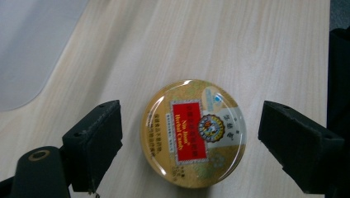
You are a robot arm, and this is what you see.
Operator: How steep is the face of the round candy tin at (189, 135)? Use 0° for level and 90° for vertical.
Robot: 1°
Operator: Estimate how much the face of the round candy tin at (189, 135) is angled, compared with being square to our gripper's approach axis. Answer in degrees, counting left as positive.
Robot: -4
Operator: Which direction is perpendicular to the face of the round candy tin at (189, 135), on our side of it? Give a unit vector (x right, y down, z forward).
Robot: [0.05, -0.26, -0.97]
